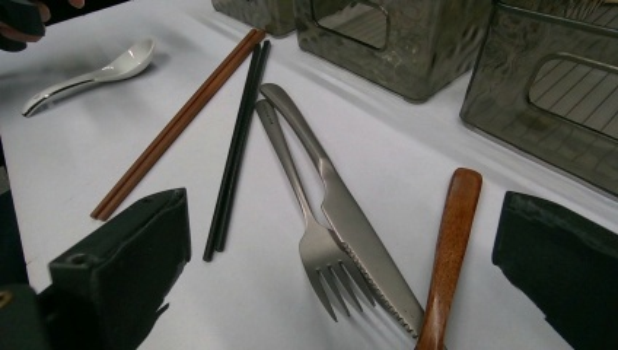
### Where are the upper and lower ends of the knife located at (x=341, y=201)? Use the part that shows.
(x=273, y=78) and (x=415, y=337)

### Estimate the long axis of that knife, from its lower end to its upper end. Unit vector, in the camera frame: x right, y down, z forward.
(-0.34, -0.68, 0.65)

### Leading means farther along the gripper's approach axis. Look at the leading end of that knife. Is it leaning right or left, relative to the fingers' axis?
left

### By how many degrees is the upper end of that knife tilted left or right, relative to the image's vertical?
29 deg left

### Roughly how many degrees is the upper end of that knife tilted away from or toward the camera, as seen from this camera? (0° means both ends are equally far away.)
42 deg away from the camera

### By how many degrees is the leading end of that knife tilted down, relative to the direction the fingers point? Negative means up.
-29

